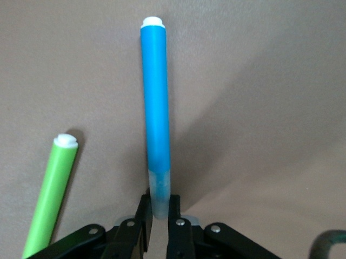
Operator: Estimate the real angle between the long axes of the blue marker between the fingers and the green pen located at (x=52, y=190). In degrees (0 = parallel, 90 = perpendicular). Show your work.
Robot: Ends: lower (x=160, y=218); upper (x=152, y=16)
Axis, upper to lower (right, down, forward): [0.02, 0.97, 0.25]
Other ends: upper (x=68, y=134); lower (x=33, y=257)
Other axis, lower to upper: [0.35, -0.92, -0.19]
Result: 22 degrees.
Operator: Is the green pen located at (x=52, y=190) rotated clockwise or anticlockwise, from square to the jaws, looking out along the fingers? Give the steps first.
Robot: Ends: lower (x=33, y=257); upper (x=68, y=134)
Axis, upper to lower (right, down, forward): [-0.35, 0.92, 0.19]
Fingers: [0.00, -0.11, 0.99]
Result: Clockwise.
